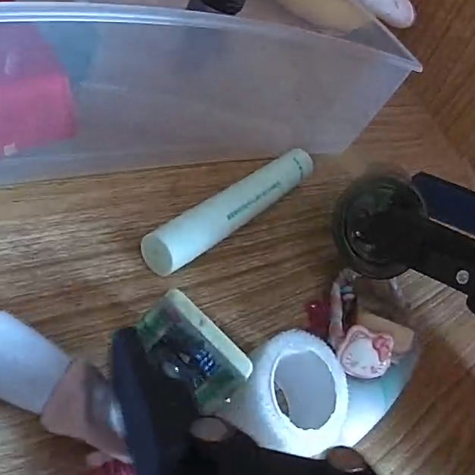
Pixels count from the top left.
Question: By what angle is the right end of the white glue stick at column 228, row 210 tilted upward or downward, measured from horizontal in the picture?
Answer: 33° upward

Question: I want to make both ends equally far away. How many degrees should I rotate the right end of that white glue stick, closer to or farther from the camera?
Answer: turn it 50° closer to the camera

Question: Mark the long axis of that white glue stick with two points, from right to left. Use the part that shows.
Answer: column 309, row 155 and column 146, row 263

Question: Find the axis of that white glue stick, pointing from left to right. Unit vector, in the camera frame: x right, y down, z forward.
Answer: (0.56, -0.40, 0.73)

